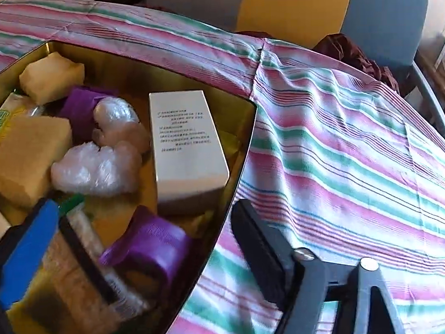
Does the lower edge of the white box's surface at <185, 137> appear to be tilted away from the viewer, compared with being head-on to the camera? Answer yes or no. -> No
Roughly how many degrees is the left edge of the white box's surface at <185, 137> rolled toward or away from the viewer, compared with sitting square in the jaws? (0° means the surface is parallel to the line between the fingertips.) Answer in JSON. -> {"direction": "away", "degrees": 4}
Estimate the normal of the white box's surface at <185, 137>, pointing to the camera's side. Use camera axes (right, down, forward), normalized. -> [0.18, -0.59, -0.78]
